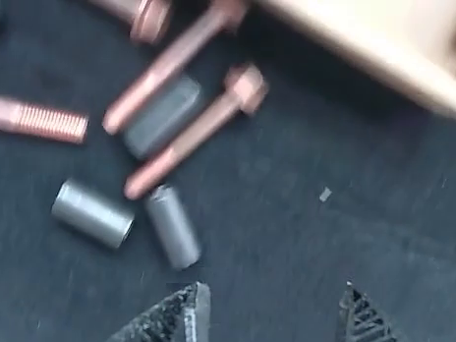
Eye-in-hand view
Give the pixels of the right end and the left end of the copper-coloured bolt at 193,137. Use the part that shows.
262,75 and 126,196
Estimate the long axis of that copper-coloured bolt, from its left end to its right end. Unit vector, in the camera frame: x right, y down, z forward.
(0.76, -0.64, -0.15)
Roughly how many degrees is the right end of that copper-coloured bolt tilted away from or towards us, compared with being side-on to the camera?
Towards us by 10°
